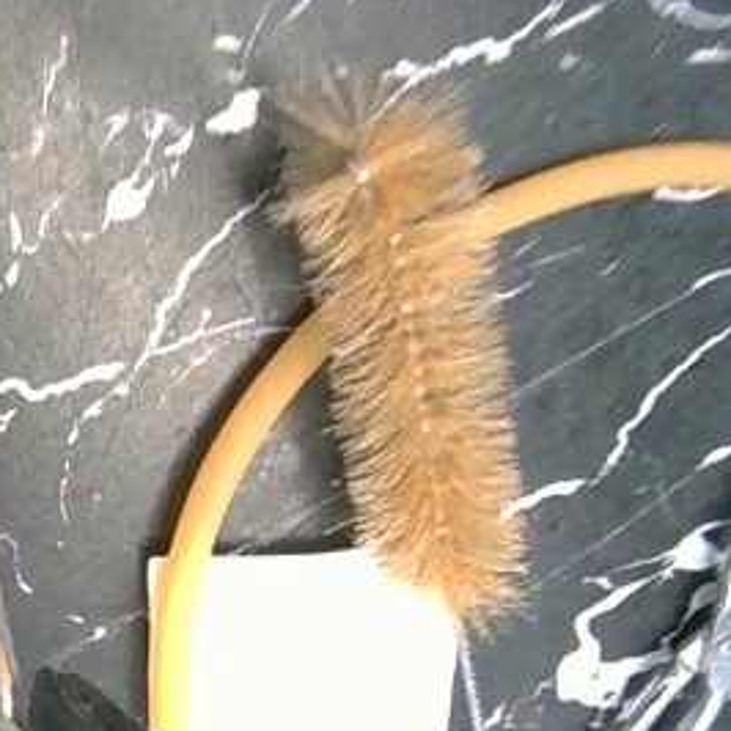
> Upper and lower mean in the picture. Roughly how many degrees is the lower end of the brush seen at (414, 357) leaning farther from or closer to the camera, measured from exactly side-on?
21° farther from the camera.
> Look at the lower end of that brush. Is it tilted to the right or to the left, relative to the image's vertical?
To the right.
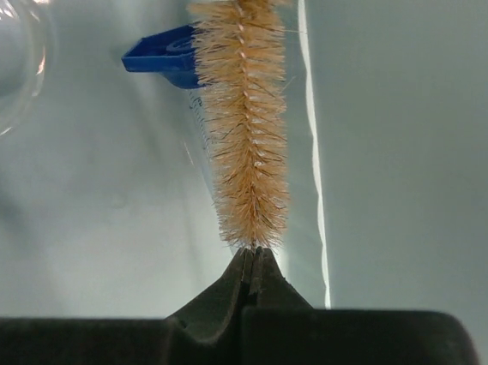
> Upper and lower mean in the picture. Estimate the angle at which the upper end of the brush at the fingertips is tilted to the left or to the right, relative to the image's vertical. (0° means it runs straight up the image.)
6° to the left.
